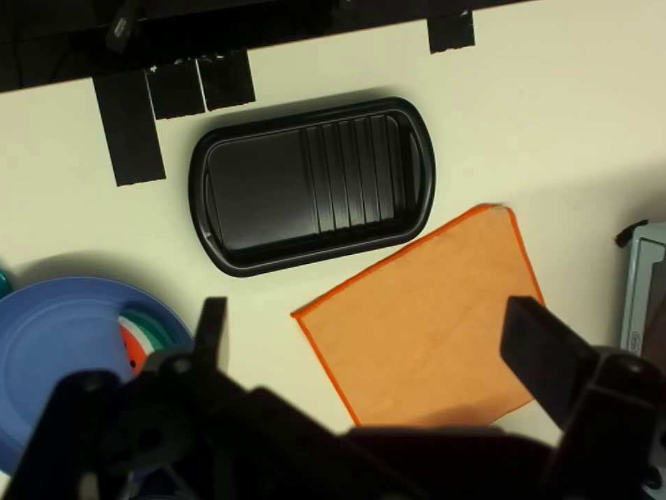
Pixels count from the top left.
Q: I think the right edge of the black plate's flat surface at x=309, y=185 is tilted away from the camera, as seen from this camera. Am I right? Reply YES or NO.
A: YES
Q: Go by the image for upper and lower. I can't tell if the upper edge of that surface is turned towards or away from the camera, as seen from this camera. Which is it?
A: Towards
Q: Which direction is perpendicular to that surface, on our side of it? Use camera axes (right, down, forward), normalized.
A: (0.26, 0.26, -0.93)
